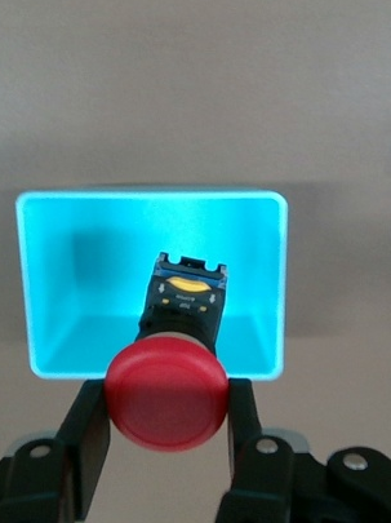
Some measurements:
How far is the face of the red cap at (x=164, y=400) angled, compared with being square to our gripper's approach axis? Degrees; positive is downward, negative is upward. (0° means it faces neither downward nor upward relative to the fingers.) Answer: 7
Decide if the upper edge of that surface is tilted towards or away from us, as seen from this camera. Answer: Towards us.
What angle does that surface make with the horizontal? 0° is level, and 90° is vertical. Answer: 1 degree.
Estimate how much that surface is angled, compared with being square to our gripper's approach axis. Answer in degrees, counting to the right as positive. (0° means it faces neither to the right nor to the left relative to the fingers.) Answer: -2
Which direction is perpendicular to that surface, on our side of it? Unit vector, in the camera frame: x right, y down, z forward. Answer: [-0.04, 0.29, -0.96]
